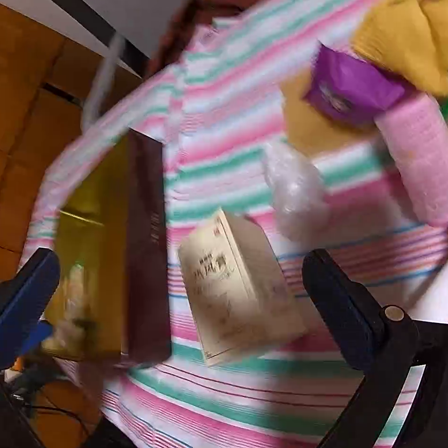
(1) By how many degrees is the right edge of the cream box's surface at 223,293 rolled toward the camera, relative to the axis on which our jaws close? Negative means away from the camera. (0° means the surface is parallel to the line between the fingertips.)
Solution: 48
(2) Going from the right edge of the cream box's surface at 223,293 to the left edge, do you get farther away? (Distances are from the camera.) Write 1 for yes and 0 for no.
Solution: 1
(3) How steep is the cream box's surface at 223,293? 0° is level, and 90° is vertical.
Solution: 2 degrees
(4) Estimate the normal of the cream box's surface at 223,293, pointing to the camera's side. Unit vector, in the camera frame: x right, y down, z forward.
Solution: x=-0.64, y=-0.21, z=-0.74
